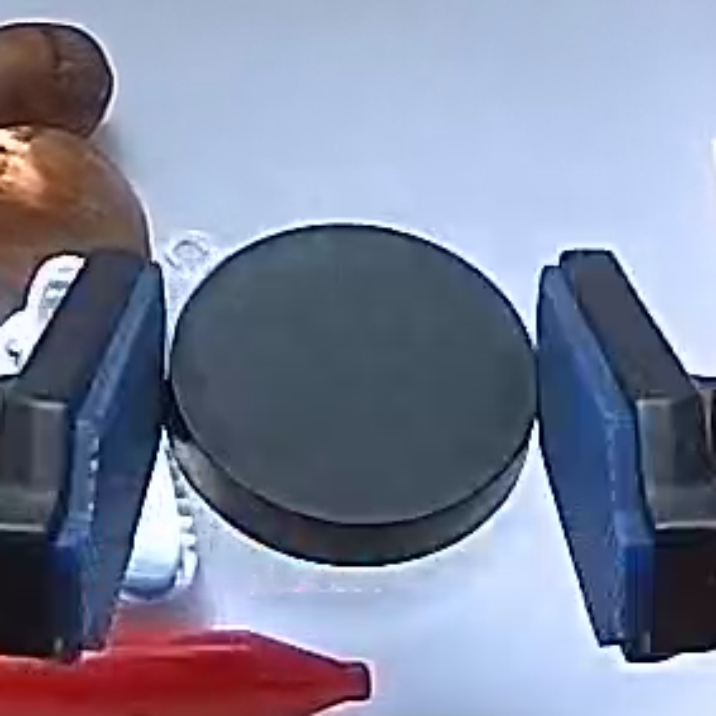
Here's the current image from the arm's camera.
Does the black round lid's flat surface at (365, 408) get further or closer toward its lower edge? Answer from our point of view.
Closer.
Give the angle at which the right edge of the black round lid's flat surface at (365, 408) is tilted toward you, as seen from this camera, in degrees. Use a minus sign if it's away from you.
-1
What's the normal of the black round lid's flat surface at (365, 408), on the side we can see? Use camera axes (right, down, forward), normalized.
x=0.01, y=-0.45, z=-0.89
